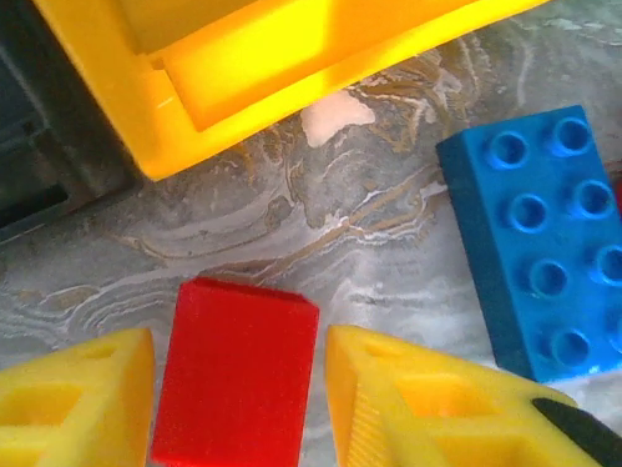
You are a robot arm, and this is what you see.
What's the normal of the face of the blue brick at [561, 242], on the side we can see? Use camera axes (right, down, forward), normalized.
x=0.11, y=-0.05, z=-0.99
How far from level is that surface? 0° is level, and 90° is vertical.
3°
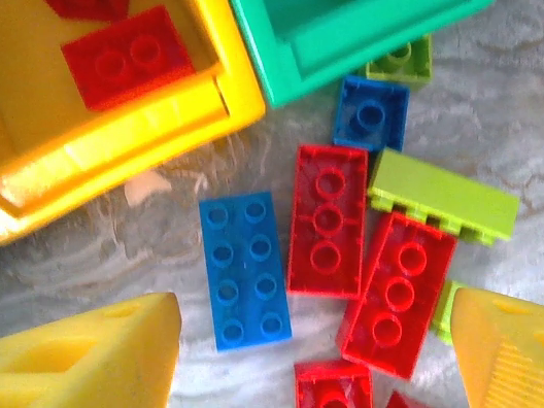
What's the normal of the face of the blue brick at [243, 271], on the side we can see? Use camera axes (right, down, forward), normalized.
x=0.00, y=-0.06, z=-1.00
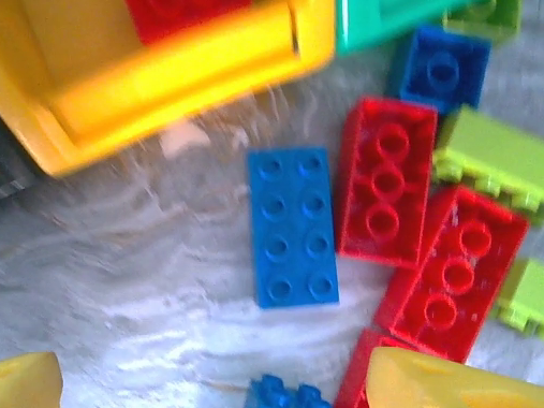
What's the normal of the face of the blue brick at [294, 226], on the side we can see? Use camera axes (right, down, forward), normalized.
x=0.13, y=-0.10, z=-0.99
